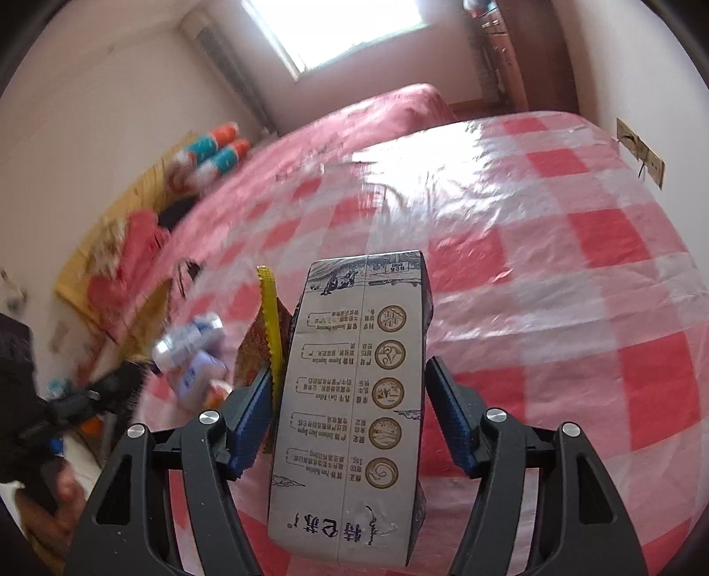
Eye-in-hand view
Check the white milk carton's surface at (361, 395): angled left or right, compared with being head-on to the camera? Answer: Left
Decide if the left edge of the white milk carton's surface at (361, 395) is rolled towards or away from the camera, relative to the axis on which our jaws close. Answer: Away from the camera
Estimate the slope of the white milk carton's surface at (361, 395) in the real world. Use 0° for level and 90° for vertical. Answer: 11°
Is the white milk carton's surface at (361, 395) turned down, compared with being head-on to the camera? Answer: No
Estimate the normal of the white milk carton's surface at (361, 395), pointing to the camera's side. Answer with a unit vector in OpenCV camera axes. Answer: x=-0.32, y=-0.55, z=-0.78
